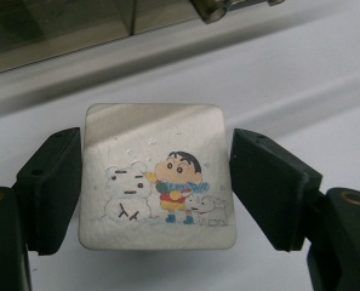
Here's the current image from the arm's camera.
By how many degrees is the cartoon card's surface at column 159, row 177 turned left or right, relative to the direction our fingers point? Right by 1°
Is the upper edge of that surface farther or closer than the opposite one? Farther
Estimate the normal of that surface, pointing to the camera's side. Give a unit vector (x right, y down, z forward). x=0.16, y=-0.35, z=-0.92
